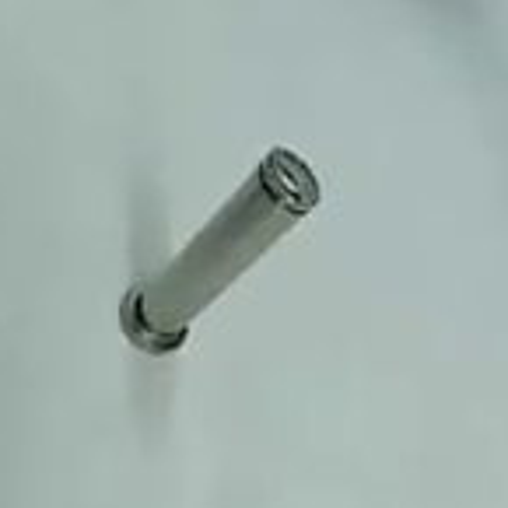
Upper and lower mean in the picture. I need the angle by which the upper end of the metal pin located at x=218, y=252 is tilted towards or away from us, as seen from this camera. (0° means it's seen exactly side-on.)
Towards by 45 degrees
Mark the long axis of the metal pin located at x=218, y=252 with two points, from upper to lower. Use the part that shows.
x=303, y=164 and x=129, y=340
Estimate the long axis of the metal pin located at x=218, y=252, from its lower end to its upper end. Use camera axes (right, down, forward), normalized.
x=0.56, y=-0.50, z=-0.66
